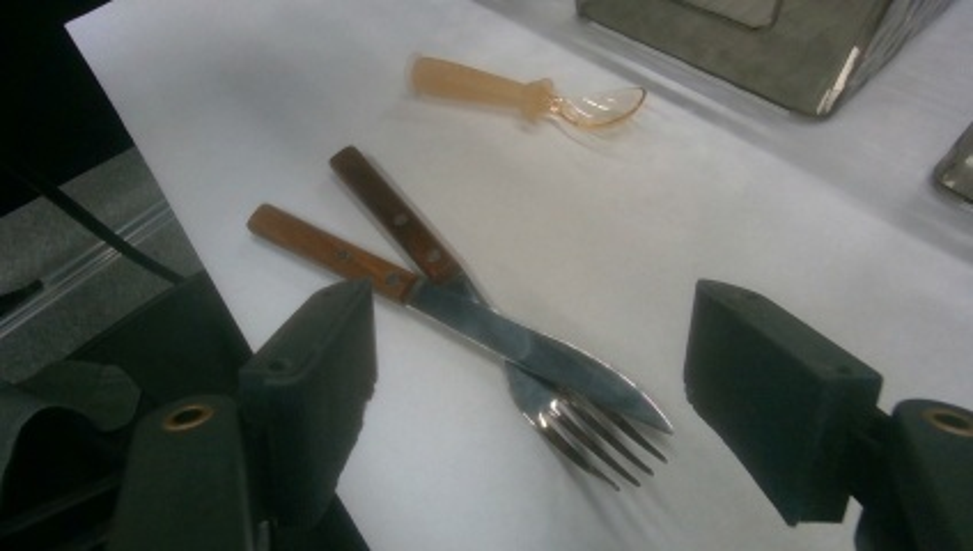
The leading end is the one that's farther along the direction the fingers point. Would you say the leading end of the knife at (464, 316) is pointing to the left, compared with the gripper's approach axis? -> yep
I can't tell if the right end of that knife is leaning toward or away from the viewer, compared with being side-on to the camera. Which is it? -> toward the viewer
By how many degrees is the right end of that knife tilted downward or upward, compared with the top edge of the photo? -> 27° downward
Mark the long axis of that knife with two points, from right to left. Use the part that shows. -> (675, 421) and (254, 211)
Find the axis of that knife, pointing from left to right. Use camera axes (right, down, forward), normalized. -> x=0.84, y=0.38, z=-0.38
